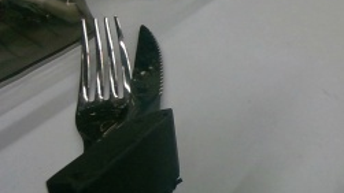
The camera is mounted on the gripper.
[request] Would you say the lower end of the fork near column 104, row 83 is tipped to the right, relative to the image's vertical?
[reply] Nope
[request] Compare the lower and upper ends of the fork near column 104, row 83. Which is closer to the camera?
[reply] The lower end
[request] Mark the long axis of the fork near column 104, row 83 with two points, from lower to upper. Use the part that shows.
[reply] column 92, row 150 and column 117, row 17
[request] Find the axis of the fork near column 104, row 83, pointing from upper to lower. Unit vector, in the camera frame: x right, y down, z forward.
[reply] x=-0.02, y=0.79, z=-0.61
